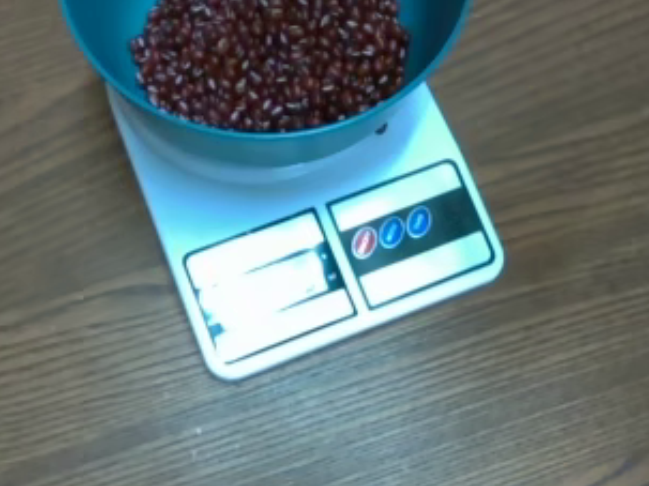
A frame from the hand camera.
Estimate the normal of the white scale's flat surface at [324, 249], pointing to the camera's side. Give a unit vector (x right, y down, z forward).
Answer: x=0.10, y=-0.24, z=-0.97
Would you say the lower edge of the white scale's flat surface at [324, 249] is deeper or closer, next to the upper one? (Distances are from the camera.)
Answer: Closer.
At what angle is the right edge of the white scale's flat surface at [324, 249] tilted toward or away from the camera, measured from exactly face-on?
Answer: Away from the camera by 6°.
